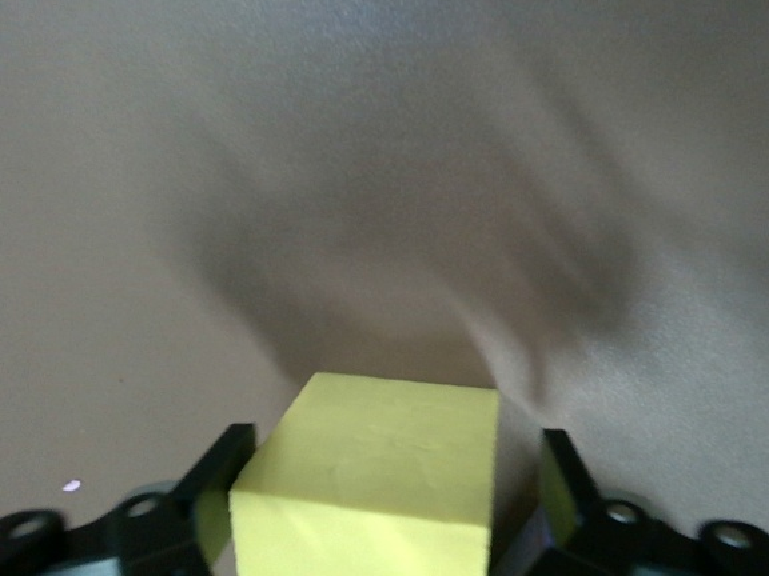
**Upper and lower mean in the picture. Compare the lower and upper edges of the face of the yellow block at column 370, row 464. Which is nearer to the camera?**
lower

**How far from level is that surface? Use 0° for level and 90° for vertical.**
89°

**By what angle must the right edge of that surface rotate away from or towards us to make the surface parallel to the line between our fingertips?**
turn it away from us by 1°

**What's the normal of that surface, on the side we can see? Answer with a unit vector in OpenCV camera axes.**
(-0.06, -0.94, -0.34)

